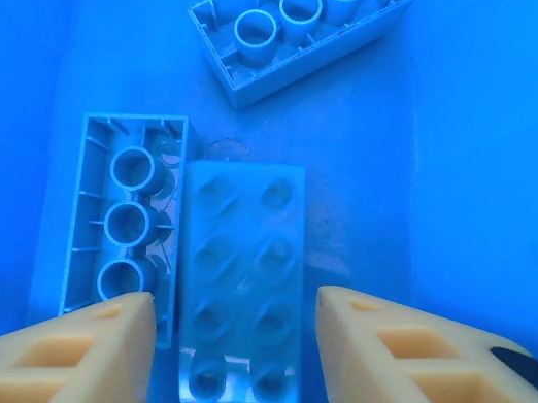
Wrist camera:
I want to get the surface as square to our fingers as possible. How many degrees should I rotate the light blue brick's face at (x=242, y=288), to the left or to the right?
Turn it 3 degrees right.
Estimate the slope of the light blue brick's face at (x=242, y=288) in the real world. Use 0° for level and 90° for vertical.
12 degrees.
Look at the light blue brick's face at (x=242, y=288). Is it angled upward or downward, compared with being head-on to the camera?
Down.
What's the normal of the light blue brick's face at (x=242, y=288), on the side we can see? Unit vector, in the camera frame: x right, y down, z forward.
x=0.05, y=0.13, z=-0.99
